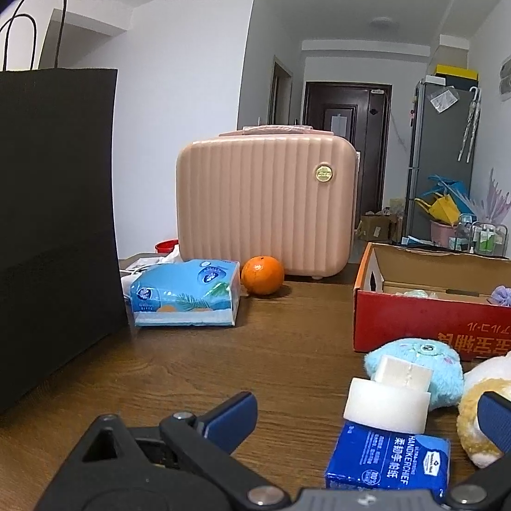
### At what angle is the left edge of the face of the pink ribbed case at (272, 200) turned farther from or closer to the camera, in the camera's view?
14° farther

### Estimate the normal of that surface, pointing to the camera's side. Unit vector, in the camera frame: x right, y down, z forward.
[-0.28, 0.25, -0.93]

